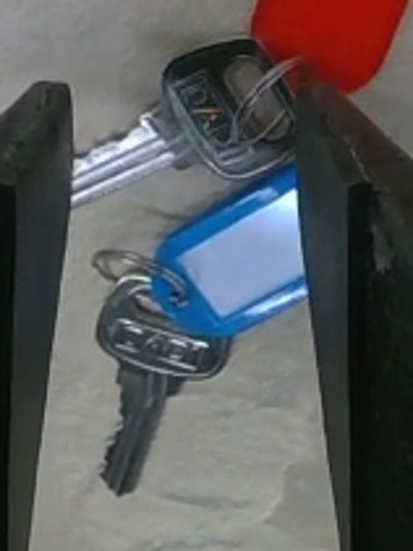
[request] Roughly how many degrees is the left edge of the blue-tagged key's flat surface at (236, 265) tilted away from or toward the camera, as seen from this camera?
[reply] 8° away
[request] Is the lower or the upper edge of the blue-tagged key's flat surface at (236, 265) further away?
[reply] lower
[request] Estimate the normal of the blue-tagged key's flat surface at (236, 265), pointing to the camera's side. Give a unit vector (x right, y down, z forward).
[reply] x=-0.14, y=0.57, z=-0.81
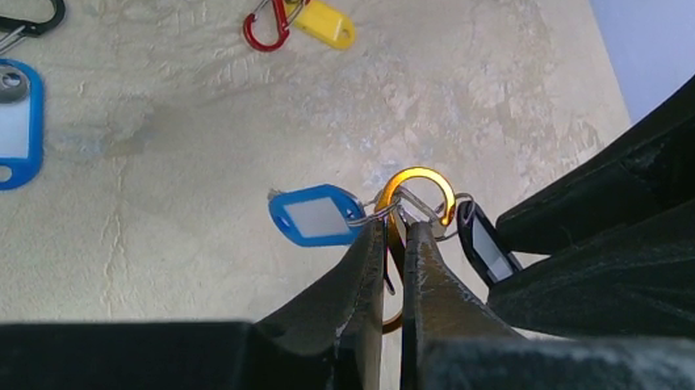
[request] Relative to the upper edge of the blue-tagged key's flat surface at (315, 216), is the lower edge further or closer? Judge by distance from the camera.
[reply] further
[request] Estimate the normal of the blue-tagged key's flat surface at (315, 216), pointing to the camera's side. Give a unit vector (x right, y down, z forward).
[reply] x=-0.60, y=0.47, z=-0.65
